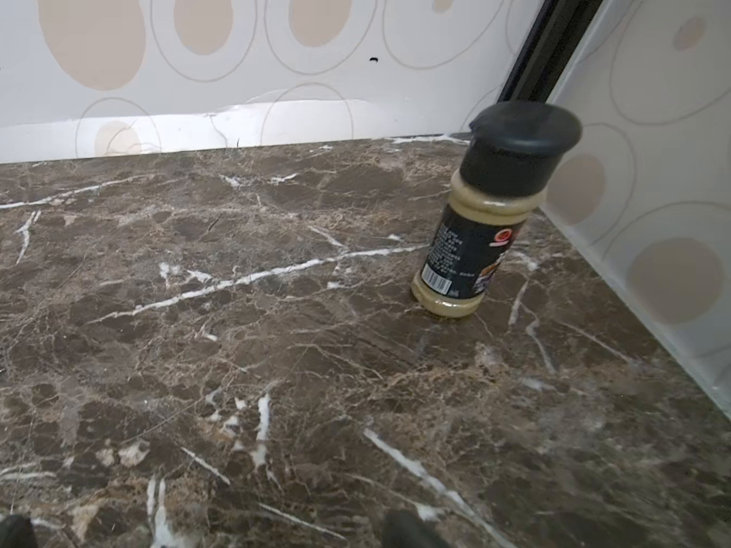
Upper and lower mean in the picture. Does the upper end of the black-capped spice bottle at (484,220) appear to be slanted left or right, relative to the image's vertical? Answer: Right.
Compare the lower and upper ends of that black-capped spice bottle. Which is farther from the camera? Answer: Lower.
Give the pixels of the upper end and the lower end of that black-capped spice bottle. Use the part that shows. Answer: (541,102) and (438,315)
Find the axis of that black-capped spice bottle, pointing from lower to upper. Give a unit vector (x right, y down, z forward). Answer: x=0.17, y=-0.75, z=-0.64
